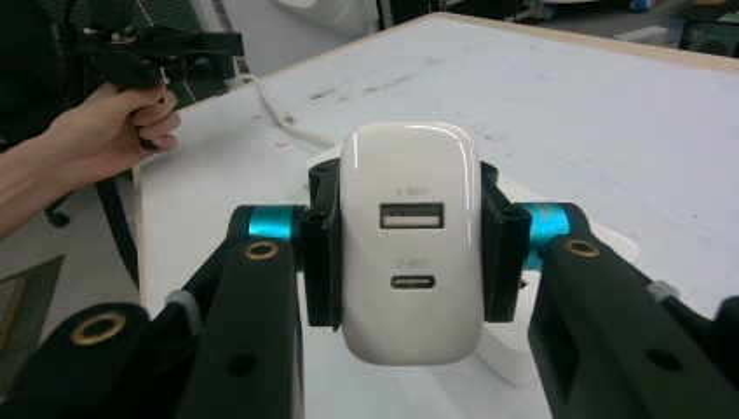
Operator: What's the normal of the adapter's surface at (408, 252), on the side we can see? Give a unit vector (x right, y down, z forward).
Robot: [-0.05, -0.03, -1.00]
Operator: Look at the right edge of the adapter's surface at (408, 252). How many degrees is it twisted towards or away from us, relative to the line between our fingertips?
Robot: 3 degrees towards us
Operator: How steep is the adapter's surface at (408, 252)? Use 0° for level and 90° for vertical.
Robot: 49 degrees
